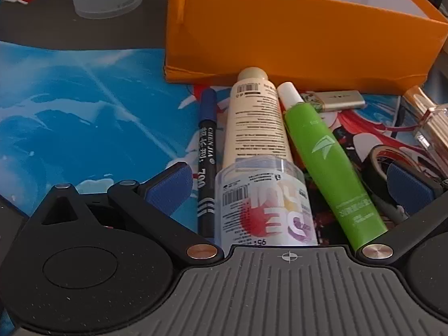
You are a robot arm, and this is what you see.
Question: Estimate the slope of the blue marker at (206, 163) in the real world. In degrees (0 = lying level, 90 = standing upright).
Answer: 2 degrees.

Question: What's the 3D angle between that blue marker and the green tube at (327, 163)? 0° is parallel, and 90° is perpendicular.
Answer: 23 degrees.

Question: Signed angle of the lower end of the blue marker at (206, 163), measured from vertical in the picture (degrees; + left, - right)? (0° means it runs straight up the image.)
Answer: 1

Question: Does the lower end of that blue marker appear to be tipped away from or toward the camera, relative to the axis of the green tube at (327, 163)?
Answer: Toward the camera.

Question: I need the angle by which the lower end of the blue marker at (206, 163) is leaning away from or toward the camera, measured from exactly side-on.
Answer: Toward the camera by 40 degrees.

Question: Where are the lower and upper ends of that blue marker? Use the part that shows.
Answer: (207, 238) and (209, 89)

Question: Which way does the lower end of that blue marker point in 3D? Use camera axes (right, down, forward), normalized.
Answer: (0.01, 0.81, -0.59)

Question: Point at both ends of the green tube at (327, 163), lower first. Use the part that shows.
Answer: (372, 241) and (281, 84)

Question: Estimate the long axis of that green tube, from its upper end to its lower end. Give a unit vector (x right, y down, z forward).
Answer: (0.34, 0.86, -0.37)

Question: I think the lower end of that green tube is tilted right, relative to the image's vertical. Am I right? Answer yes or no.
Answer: Yes.

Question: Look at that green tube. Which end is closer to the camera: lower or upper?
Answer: The lower end.

